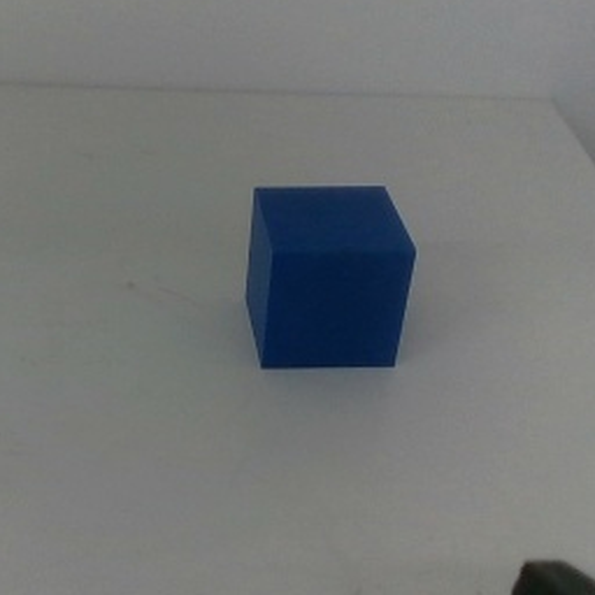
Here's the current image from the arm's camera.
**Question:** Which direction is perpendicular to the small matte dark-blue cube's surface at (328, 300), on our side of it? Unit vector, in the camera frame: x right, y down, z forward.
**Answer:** (0.13, 0.54, -0.83)

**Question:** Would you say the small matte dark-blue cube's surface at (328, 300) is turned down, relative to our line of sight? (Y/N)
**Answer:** Y

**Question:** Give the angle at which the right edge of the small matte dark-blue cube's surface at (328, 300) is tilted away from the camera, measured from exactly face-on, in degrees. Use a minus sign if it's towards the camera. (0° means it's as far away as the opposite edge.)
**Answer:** 10

